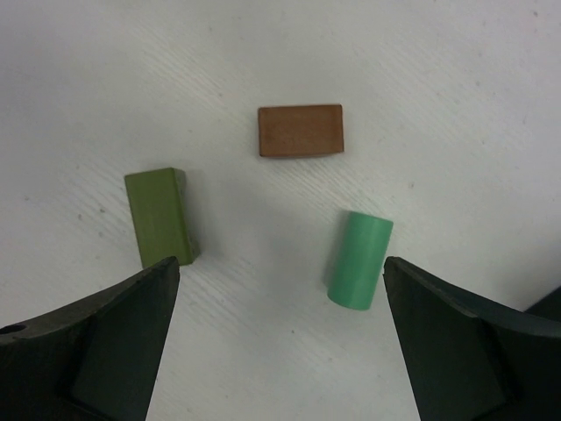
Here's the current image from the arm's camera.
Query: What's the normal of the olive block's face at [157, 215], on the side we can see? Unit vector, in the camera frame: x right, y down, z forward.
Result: [-0.01, 0.07, -1.00]
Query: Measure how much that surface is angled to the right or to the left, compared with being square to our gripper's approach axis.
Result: right by 1°
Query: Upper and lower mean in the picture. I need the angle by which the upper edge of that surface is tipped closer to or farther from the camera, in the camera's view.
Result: closer by 5°
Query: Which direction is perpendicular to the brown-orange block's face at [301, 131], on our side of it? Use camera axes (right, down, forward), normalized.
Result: [-0.01, 0.11, -0.99]
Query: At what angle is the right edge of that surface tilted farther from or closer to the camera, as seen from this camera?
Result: farther by 3°
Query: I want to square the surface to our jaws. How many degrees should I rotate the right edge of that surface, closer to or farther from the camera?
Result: turn it closer to the camera by 1°
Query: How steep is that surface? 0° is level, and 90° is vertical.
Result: 4°
